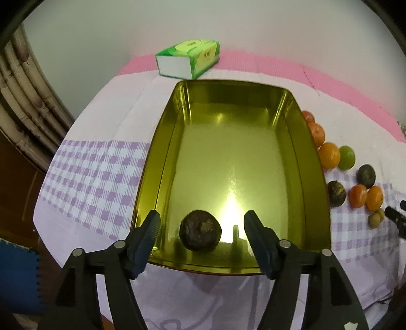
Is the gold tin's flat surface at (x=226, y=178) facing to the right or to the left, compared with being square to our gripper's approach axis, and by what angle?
5 degrees left.

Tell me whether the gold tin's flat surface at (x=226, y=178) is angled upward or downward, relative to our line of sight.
Up.

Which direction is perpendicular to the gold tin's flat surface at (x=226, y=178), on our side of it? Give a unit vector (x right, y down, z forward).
(-0.04, -0.49, -0.87)

